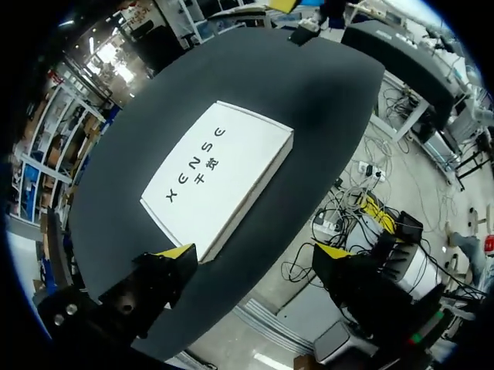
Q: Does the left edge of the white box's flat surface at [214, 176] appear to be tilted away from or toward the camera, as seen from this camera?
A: away
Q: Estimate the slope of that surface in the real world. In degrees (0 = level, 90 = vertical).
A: 1°
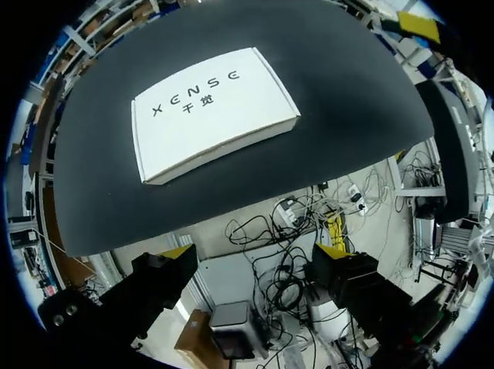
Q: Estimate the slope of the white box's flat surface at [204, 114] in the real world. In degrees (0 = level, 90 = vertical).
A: 1°
